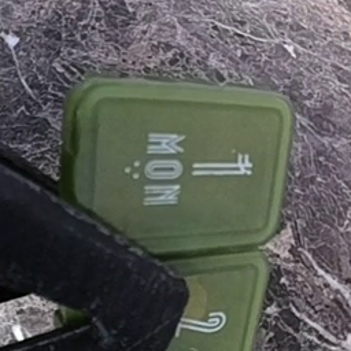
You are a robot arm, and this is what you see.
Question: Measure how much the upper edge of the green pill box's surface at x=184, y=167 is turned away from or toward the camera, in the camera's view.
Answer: 16° toward the camera

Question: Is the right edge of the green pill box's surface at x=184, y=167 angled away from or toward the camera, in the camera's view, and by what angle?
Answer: 28° away from the camera

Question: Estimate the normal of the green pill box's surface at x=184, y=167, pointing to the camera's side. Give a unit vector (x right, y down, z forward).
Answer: [0.44, 0.25, -0.86]

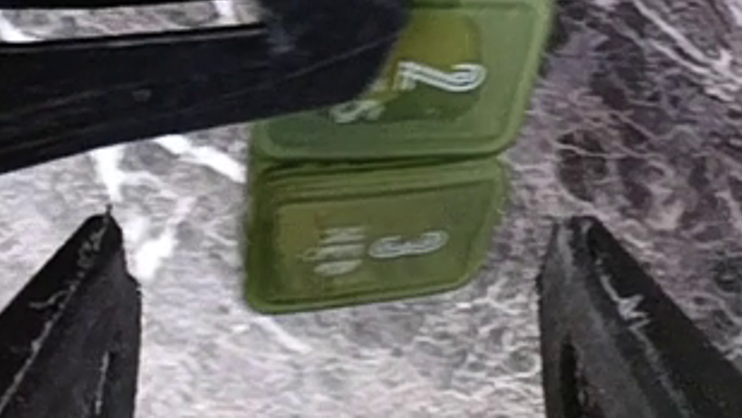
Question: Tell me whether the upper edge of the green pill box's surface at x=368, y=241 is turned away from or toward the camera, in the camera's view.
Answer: toward the camera

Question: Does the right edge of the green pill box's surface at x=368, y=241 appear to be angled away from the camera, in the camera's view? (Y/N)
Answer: Y

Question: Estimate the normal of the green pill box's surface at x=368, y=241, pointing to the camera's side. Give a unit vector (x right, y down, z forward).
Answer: [0.28, 0.62, -0.74]

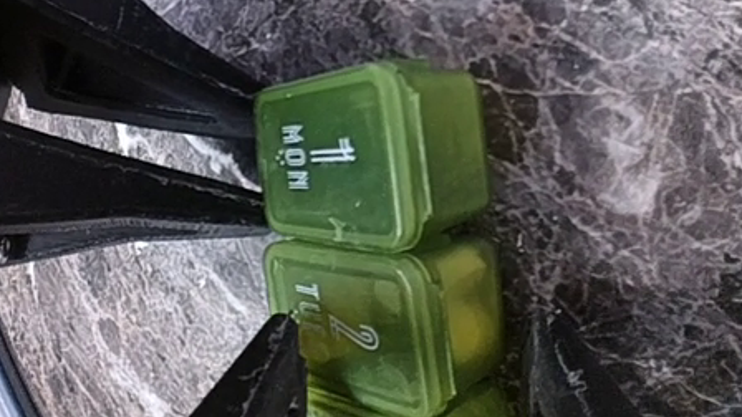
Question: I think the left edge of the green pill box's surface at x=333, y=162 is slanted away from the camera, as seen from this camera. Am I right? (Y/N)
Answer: Y

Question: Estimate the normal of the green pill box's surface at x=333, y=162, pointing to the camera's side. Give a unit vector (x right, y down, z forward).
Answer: [-0.69, 0.16, -0.70]

